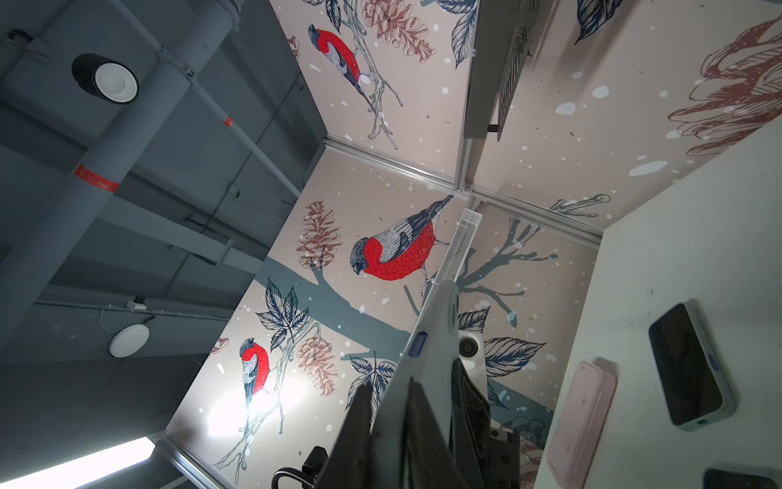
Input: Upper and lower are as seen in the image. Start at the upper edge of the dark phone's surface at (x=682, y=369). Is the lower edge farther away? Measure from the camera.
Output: No
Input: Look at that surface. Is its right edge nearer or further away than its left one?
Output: Nearer
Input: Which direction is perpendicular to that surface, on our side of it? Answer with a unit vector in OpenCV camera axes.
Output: [-0.90, -0.37, 0.24]
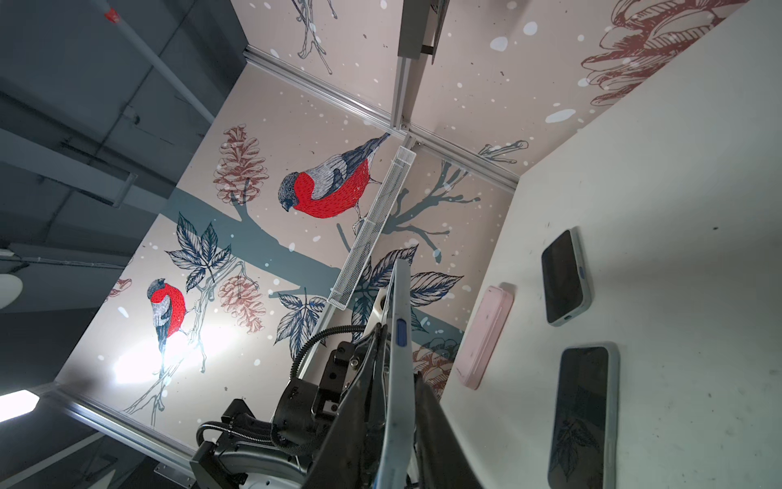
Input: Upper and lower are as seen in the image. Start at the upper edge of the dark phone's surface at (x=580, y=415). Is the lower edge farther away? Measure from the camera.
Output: No
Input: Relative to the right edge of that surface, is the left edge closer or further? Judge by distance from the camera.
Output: Further
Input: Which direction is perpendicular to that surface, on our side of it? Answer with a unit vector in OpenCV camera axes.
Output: [-0.91, -0.41, -0.02]
